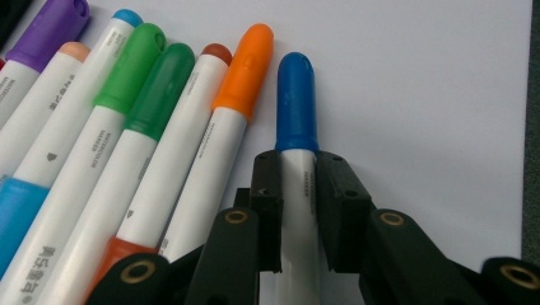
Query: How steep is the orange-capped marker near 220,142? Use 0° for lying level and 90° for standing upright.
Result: 0 degrees
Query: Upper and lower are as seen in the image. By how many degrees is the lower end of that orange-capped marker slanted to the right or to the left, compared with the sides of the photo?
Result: 20 degrees to the left
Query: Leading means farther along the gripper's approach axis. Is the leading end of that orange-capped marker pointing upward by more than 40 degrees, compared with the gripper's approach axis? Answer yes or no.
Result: yes
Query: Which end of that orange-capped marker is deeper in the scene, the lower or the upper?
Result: the upper end
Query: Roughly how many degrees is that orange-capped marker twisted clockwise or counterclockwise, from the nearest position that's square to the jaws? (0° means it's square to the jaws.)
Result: 19 degrees clockwise
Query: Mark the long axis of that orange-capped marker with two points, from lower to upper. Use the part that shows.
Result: 177,263 and 263,24
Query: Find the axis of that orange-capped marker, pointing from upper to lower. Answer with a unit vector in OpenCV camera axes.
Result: [-0.27, 0.91, -0.30]
